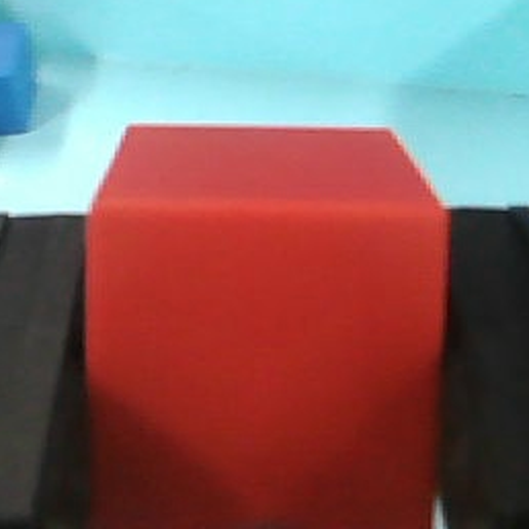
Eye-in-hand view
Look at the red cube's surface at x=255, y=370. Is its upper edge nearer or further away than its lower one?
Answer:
Nearer
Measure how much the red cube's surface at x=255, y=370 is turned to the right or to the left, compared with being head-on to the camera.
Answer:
Right by 5°
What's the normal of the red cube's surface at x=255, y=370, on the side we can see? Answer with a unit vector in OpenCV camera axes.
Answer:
x=0.07, y=0.50, z=-0.86
